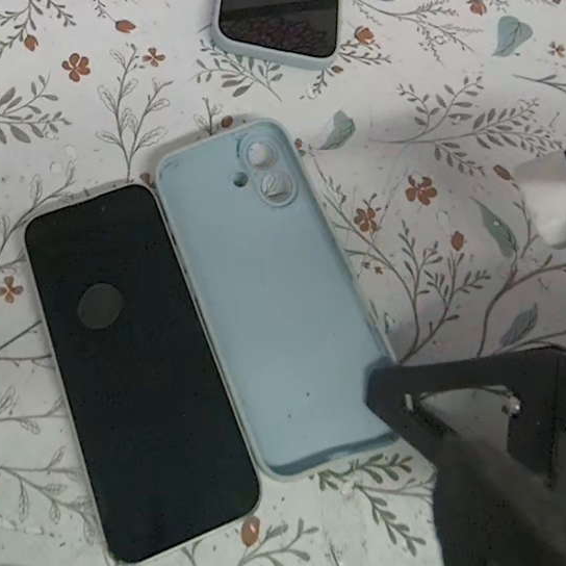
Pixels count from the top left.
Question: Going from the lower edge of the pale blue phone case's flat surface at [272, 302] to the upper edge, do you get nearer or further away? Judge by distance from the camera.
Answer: Further away.

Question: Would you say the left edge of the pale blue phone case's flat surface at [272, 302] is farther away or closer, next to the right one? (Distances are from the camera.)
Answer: Closer.

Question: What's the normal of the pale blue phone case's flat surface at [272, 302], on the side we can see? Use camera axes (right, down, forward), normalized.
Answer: x=0.24, y=-0.28, z=-0.93

